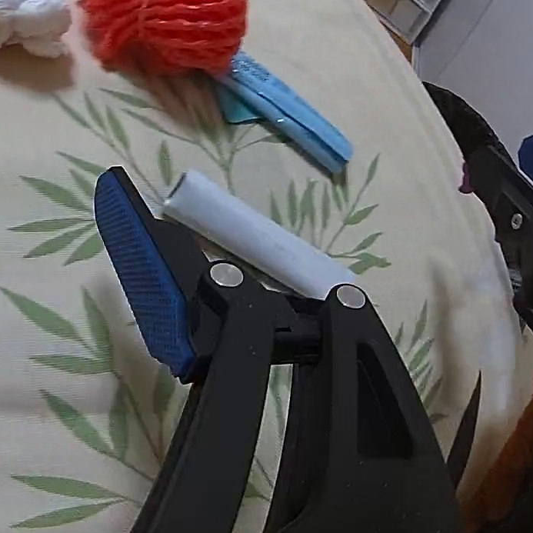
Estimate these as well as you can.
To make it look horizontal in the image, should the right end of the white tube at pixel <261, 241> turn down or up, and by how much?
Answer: turn it up by 31 degrees
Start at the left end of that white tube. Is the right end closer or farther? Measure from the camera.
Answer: farther
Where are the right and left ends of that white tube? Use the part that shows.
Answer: <346, 293> and <173, 188>
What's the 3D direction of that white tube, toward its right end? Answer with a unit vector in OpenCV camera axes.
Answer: (0.77, 0.46, 0.45)
